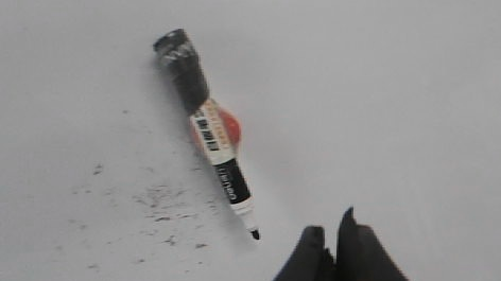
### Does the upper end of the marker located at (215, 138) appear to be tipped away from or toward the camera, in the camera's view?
toward

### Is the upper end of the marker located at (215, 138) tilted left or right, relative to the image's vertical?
left

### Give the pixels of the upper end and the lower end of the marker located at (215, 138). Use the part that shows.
(168, 32) and (258, 239)

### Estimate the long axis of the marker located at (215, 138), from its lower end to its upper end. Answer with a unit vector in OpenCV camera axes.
[-0.36, -0.89, -0.27]

